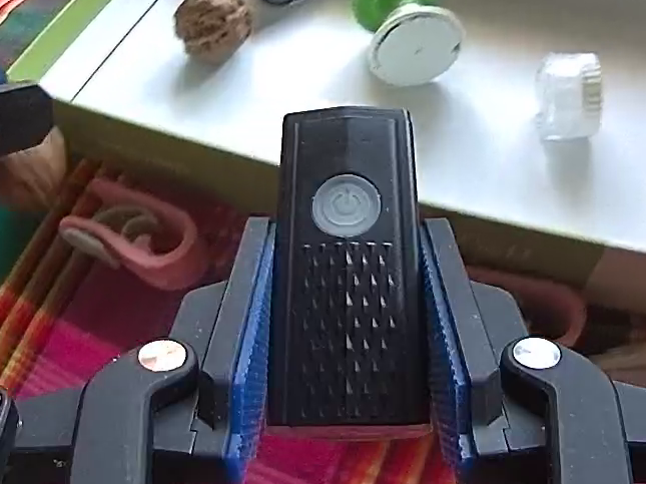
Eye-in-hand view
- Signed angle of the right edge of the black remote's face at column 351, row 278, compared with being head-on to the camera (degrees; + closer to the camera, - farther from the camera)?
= 3
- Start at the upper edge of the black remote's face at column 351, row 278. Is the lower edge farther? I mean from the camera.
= No.
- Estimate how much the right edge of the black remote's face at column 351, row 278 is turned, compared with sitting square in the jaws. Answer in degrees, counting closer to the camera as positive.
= 4
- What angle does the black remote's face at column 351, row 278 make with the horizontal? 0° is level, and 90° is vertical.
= 6 degrees.
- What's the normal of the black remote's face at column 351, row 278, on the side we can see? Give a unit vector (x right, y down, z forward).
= x=-0.08, y=-0.41, z=-0.91
